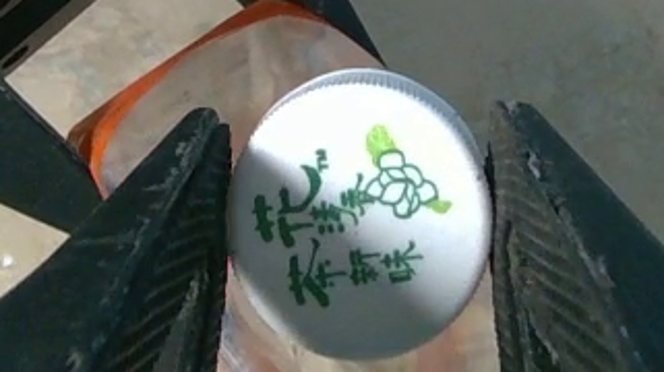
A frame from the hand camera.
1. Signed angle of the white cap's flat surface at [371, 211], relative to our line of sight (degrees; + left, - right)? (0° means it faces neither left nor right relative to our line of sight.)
0
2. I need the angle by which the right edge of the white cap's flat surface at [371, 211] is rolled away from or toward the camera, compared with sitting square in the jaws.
Toward by 1 degree.
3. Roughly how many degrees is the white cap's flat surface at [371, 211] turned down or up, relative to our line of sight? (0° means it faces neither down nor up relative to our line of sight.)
Down by 15 degrees.
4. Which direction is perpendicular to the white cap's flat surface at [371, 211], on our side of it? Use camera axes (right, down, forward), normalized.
x=-0.05, y=0.23, z=-0.97
